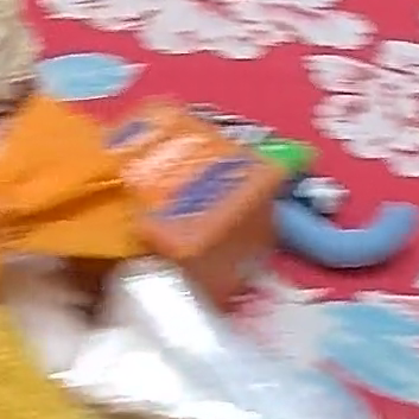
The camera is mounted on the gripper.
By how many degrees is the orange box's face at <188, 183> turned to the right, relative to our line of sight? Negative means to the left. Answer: 8
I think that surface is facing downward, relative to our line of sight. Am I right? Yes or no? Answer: No
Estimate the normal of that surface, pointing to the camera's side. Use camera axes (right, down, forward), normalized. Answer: (0.13, -0.66, -0.74)
